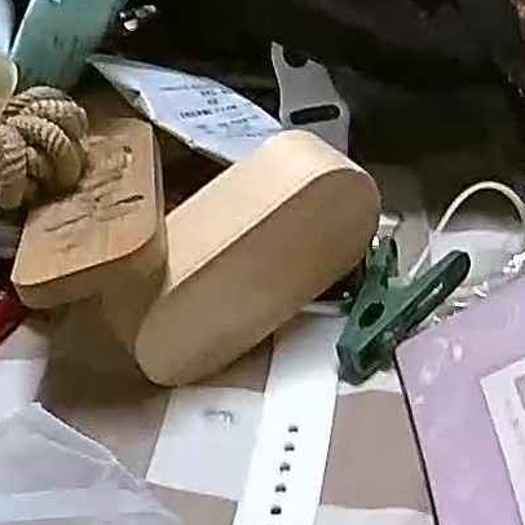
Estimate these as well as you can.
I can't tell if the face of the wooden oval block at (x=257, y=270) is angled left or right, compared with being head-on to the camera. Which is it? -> Right
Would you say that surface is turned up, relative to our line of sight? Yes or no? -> No
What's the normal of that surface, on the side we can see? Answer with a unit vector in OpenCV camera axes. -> [0.52, 0.48, -0.71]
